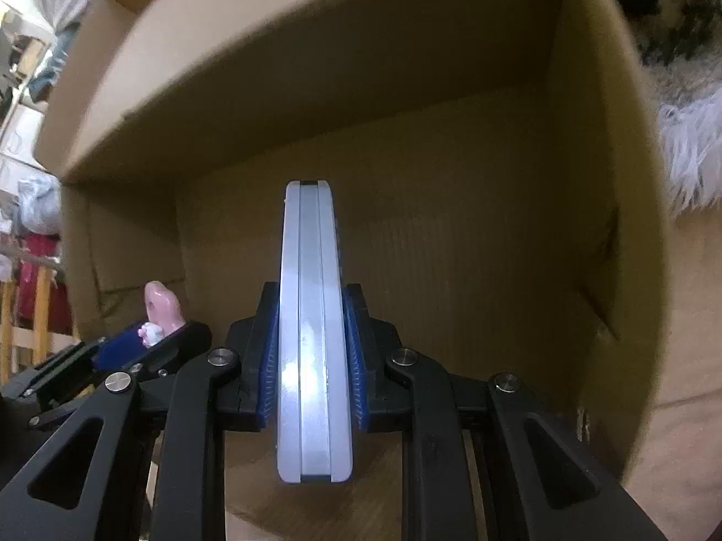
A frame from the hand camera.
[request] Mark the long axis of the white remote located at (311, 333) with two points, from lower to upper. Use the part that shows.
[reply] (317, 483) and (306, 180)
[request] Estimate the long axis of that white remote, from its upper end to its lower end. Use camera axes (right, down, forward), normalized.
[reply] [0.12, 0.83, -0.55]
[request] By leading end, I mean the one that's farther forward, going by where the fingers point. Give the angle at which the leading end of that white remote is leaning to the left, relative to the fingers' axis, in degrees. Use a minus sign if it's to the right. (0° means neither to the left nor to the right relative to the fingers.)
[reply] 2
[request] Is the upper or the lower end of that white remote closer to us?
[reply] The lower end
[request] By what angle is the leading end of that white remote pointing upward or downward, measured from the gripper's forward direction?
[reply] 31° upward
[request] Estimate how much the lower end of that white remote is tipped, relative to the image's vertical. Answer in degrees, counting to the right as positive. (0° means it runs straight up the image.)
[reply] 2
